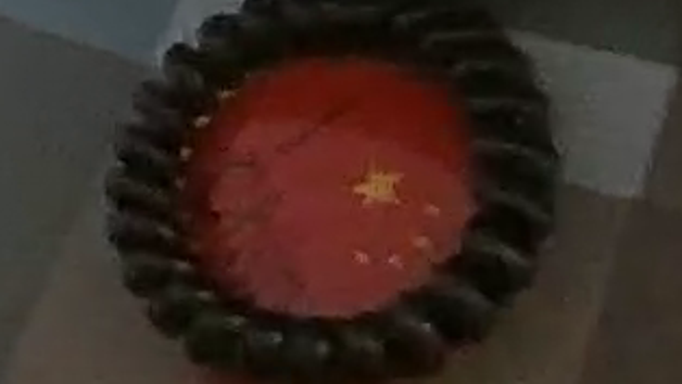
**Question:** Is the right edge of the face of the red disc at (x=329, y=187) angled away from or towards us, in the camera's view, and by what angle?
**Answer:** towards by 21°

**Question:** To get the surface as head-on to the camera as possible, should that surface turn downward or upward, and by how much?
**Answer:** turn it down by 22°

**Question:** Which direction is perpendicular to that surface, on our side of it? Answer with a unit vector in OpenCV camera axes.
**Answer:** [-0.32, -0.35, -0.88]

